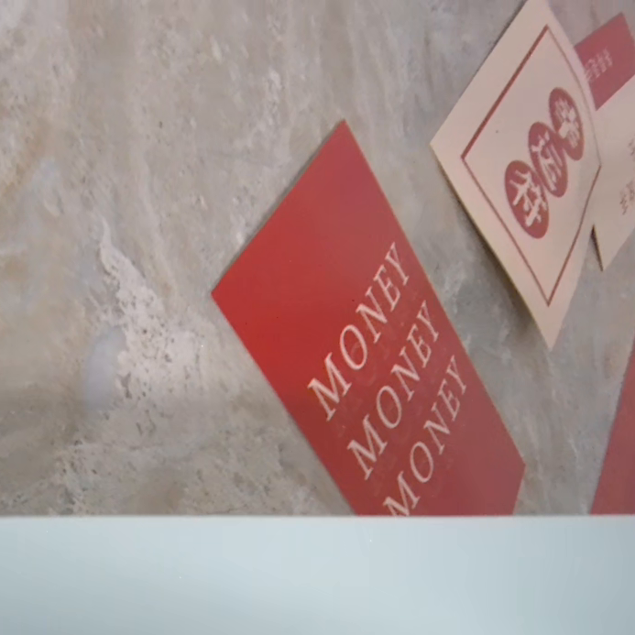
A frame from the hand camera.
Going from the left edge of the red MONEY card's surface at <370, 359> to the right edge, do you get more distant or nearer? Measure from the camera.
more distant
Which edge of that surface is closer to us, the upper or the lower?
the lower edge
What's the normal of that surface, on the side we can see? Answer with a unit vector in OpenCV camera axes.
(0.77, -0.32, -0.55)
